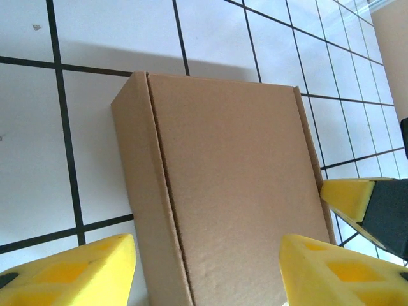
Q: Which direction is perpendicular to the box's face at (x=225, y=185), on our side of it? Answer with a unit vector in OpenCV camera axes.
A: (0.60, -0.20, -0.77)
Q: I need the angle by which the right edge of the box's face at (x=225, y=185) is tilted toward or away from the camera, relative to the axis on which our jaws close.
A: 37 deg away.
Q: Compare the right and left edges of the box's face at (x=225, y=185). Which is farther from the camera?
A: Right.
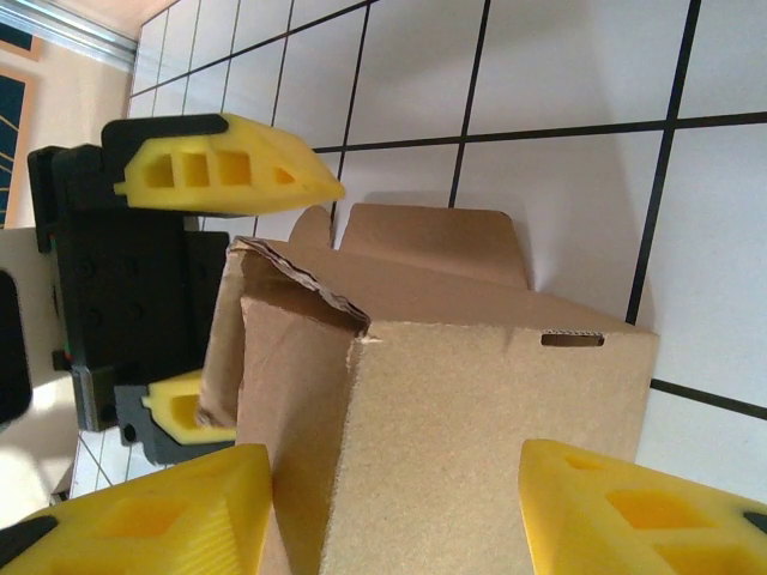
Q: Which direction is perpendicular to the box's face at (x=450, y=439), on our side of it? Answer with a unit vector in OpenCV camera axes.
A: (0.68, 0.14, -0.72)
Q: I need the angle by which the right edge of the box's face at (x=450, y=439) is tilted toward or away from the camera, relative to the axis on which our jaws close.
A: 43 deg away.
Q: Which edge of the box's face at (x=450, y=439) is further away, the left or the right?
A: Right.
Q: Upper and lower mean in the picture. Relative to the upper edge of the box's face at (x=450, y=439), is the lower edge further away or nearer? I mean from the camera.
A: Further away.
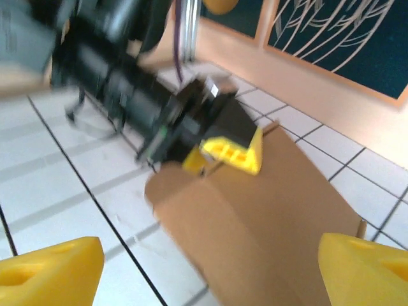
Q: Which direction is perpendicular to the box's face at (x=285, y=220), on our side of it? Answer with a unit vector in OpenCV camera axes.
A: (0.48, -0.55, -0.68)
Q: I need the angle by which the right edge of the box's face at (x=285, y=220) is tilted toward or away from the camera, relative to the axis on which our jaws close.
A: 30 deg away.
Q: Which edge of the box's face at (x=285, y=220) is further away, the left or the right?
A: Right.
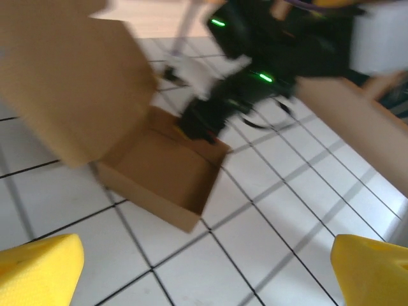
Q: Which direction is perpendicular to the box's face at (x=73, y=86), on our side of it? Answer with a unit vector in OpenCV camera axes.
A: (0.80, -0.21, -0.57)
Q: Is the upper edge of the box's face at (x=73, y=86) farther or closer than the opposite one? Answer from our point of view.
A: Farther.
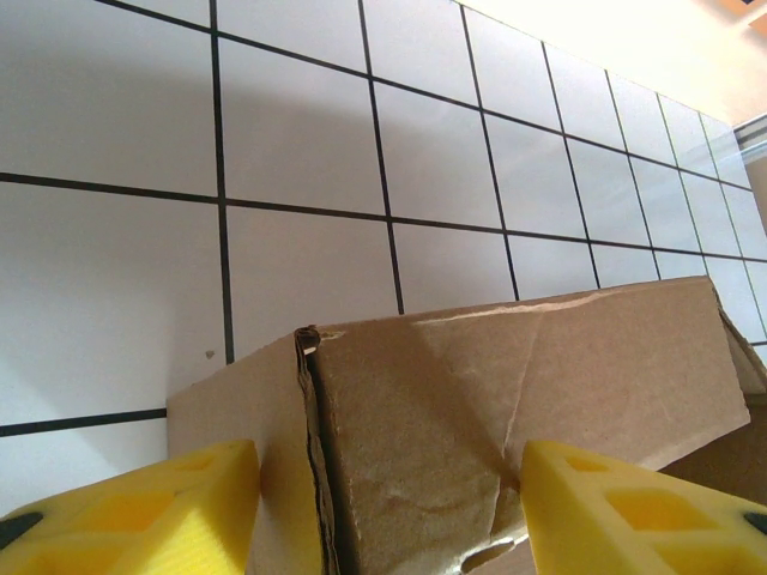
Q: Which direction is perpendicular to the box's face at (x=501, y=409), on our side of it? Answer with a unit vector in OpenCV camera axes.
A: (0.52, -0.32, -0.79)
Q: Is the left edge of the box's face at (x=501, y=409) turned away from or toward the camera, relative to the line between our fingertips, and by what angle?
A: 32 deg toward.
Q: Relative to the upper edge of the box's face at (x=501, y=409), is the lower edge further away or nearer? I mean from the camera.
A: Nearer.
